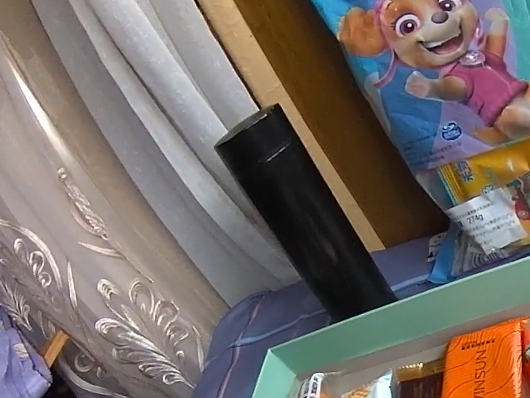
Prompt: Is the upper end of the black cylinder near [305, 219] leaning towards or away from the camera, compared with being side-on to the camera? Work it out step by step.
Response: Ends: upper [246, 118]; lower [368, 318]
Axis, lower to upper (right, down, forward): (-0.53, -0.81, -0.25)
Result: Towards

